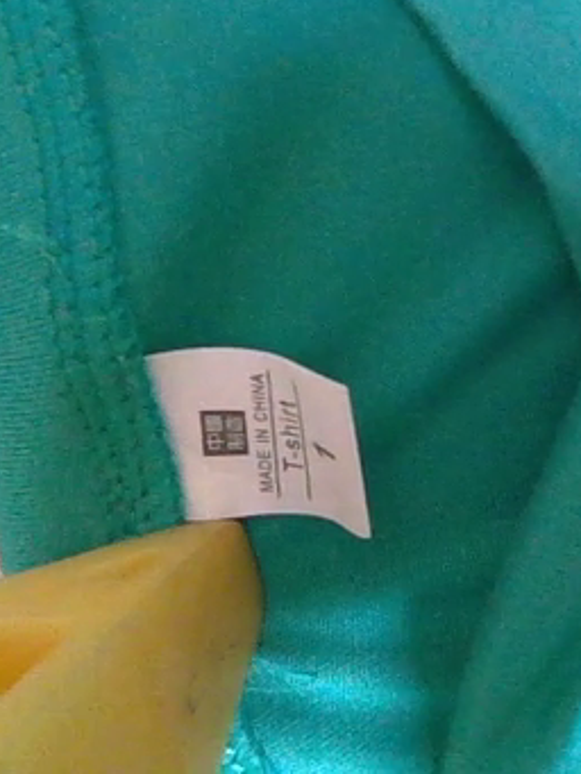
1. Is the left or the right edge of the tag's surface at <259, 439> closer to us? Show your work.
Normal (right, down, forward): [-0.16, 0.29, -0.94]
Result: The right edge
